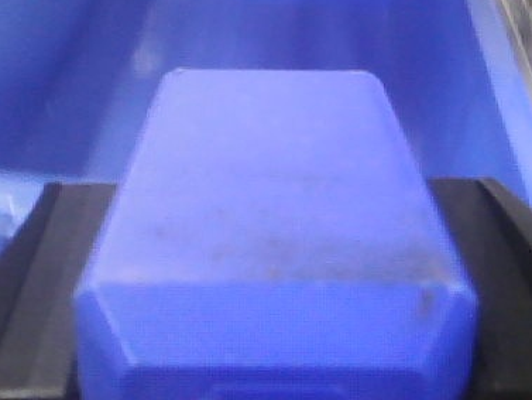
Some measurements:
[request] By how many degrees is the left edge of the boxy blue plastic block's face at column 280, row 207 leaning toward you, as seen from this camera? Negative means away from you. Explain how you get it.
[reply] Normal (right, down, forward): [0.02, -0.84, -0.54]
Result: 3
